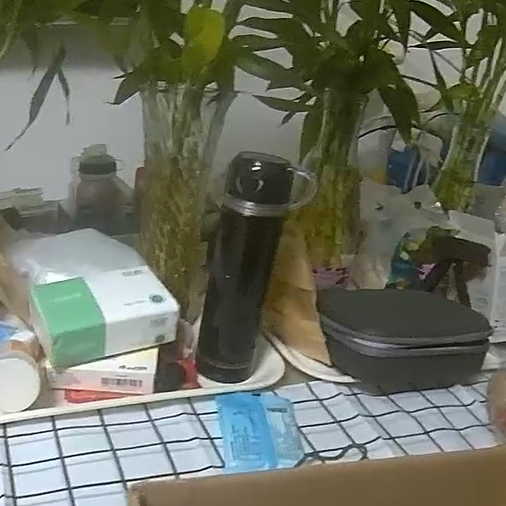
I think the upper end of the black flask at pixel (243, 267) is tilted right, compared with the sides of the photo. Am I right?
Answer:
yes
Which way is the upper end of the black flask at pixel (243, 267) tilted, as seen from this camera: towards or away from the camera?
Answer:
towards the camera
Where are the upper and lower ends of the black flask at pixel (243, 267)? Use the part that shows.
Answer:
(271, 155) and (216, 381)
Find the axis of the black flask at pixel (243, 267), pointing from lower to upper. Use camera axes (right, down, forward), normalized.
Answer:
[0.22, -0.92, -0.32]
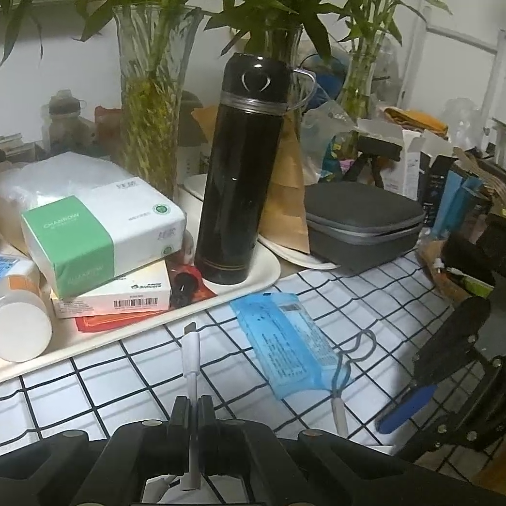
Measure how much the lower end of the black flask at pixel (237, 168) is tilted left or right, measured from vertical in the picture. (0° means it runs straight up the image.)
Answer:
10° left
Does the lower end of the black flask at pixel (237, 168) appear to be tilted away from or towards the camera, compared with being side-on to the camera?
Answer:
away from the camera
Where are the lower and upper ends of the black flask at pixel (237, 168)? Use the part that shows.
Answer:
(217, 283) and (256, 55)
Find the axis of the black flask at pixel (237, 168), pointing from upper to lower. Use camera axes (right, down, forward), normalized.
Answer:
[-0.20, 0.85, 0.49]
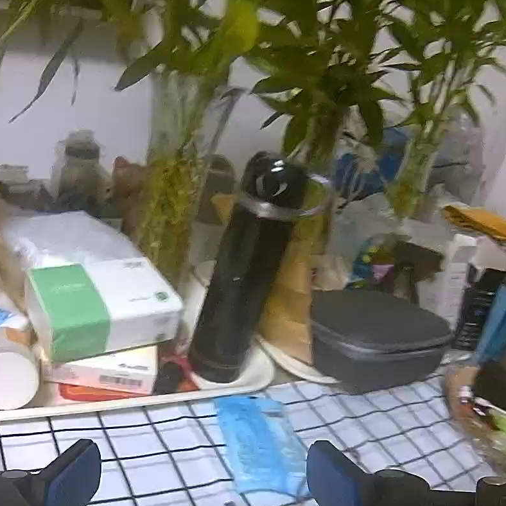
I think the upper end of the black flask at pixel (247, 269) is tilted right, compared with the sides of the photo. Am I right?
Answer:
yes
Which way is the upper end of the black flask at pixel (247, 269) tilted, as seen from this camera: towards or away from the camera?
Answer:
towards the camera
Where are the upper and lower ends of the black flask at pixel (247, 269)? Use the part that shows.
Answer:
(286, 158) and (207, 379)
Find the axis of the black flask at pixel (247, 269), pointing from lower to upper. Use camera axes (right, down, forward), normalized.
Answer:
[0.32, -0.89, -0.32]
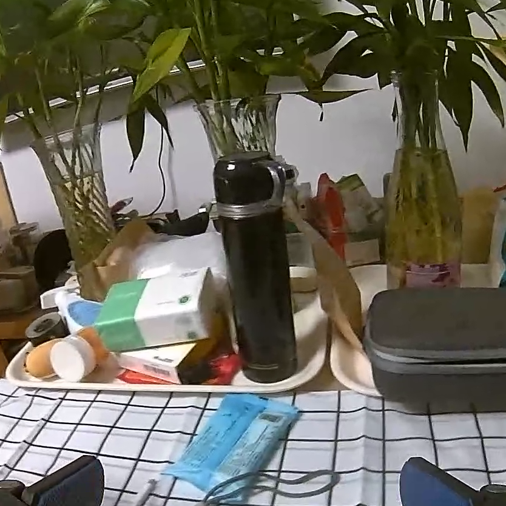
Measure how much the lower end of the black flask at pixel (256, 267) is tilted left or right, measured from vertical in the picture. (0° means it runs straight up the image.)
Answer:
7° right
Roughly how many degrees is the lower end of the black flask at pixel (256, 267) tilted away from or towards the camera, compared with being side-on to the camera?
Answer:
25° away from the camera
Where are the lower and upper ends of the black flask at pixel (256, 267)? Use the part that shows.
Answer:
(270, 383) and (242, 153)
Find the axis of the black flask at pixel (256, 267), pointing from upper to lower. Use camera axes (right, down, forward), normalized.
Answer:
[0.11, 0.92, 0.37]
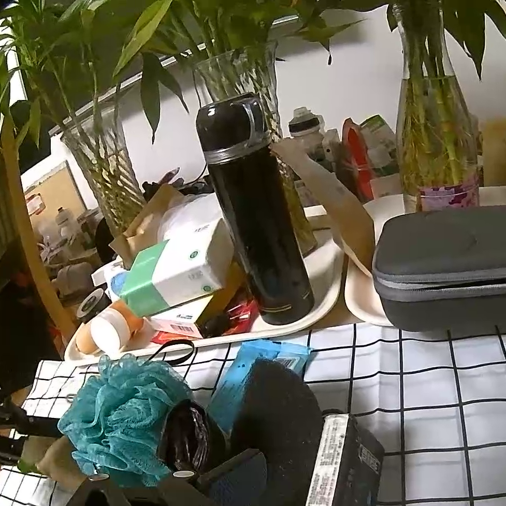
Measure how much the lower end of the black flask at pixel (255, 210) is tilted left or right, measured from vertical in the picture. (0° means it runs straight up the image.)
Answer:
17° right
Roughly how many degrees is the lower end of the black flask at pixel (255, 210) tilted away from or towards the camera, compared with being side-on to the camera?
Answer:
22° away from the camera
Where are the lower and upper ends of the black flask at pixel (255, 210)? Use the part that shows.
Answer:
(294, 321) and (224, 99)
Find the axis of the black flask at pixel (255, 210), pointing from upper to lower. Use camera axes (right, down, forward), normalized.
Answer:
[0.32, 0.84, 0.44]
